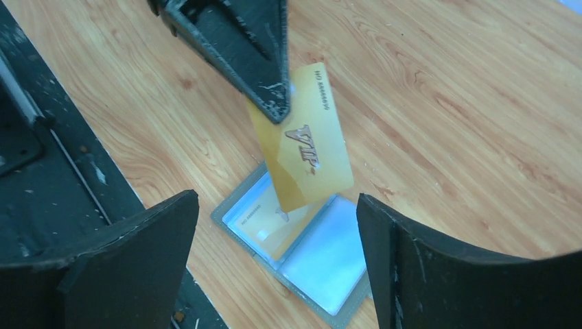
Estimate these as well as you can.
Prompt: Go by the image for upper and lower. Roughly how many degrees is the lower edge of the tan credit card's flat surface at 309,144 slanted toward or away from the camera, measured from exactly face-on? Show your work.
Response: Normal (right, down, forward): (0.20, 0.12, -0.97)
Result: 3° away from the camera.

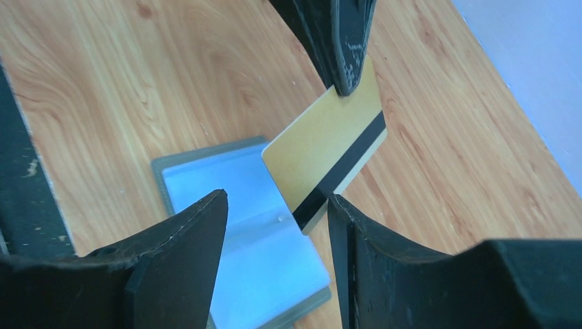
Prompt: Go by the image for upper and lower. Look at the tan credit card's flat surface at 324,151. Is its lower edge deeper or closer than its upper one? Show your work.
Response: Normal (right, down, forward): (0.69, 0.16, -0.71)
Result: Deeper.

